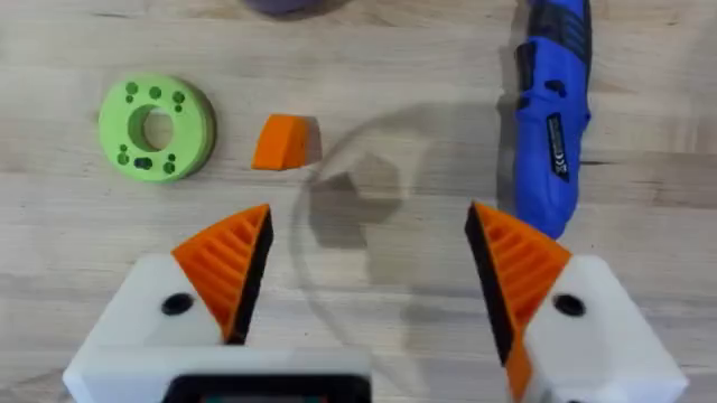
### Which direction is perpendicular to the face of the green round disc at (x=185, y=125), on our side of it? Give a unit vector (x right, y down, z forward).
(-0.04, 0.12, -0.99)

